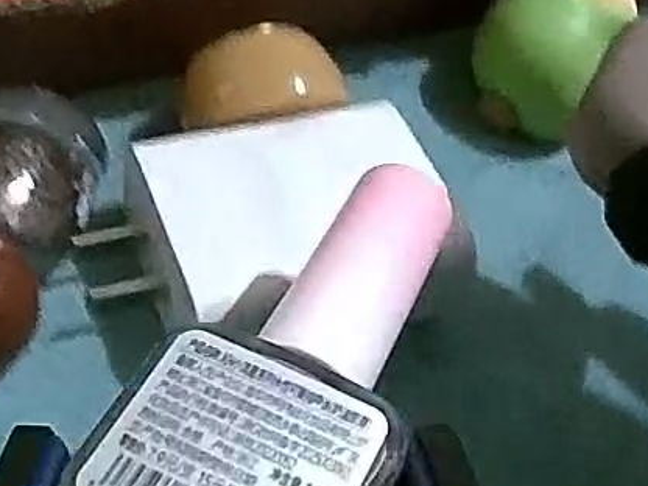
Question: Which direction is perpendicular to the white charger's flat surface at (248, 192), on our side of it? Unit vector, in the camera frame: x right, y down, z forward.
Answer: (0.20, -0.60, -0.78)

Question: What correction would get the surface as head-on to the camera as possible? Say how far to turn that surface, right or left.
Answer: Turn it 10 degrees left

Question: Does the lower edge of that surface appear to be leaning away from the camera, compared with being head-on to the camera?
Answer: No

